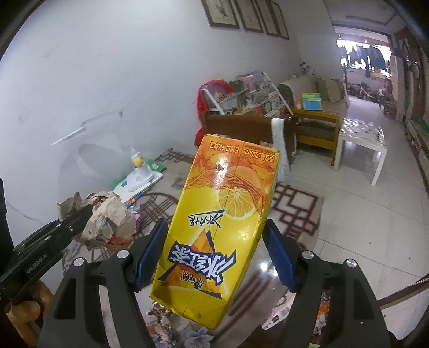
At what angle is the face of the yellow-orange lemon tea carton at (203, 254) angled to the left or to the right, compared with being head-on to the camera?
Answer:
16 degrees to the left
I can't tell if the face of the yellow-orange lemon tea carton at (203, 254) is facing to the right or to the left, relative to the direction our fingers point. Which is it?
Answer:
to the left
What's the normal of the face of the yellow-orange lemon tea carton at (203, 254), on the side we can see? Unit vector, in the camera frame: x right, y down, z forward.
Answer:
(-0.20, -0.35, -0.91)
